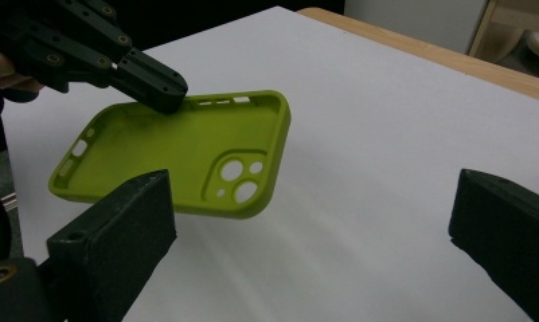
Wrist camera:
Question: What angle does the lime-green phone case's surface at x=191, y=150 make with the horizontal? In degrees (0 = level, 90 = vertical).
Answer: 19°

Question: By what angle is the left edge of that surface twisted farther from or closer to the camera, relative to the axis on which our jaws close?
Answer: farther by 18°

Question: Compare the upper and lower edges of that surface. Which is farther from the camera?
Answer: upper

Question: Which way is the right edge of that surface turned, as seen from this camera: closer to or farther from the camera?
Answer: closer

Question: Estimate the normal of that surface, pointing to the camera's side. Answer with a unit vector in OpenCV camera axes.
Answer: (-0.34, -0.51, -0.79)

